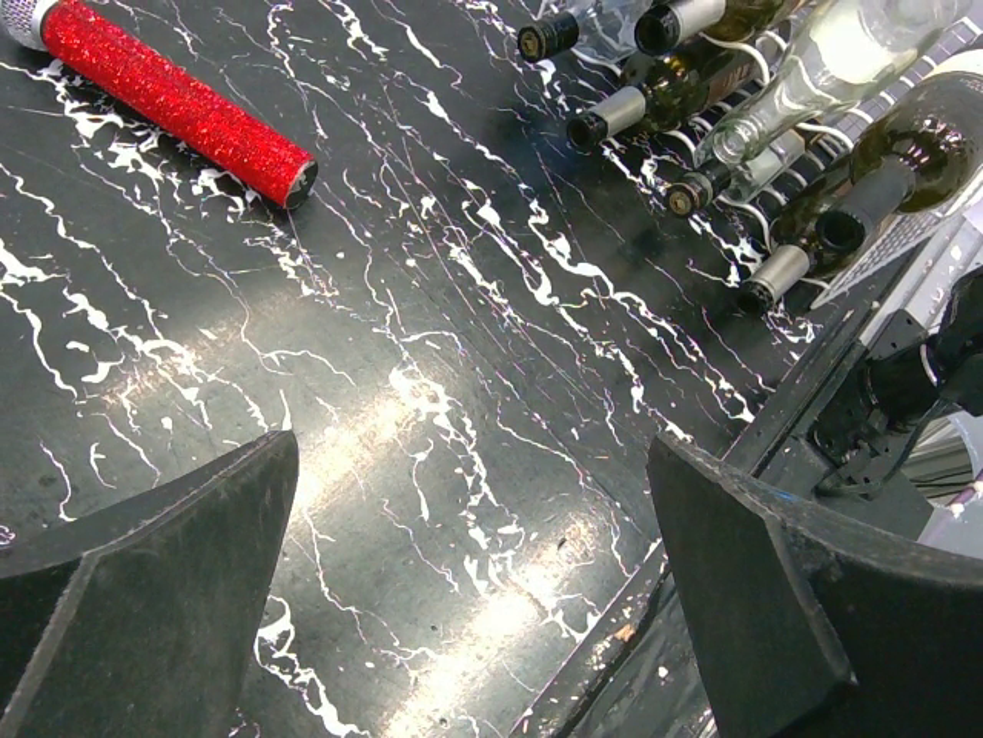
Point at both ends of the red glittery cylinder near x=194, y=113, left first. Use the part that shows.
x=47, y=14 and x=308, y=190
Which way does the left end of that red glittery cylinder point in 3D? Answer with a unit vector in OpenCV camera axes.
[-0.83, -0.56, -0.05]
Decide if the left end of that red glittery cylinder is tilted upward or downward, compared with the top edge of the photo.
Upward
